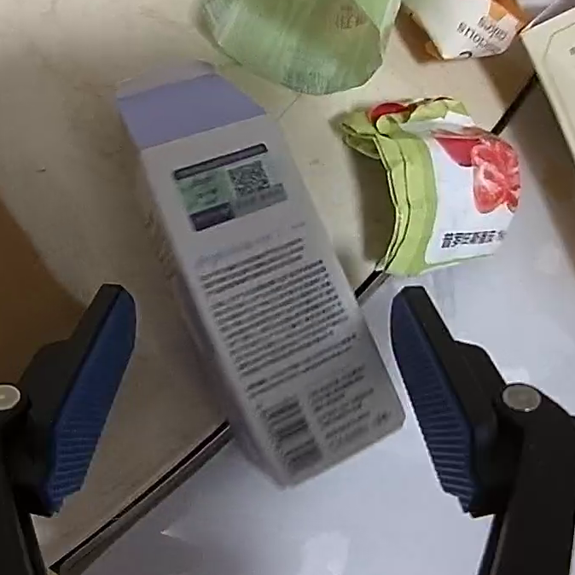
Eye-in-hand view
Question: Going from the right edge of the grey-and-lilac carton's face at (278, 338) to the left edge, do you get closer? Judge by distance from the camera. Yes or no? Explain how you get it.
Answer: Normal (right, down, forward): (0.30, -0.05, -0.95)
Result: yes

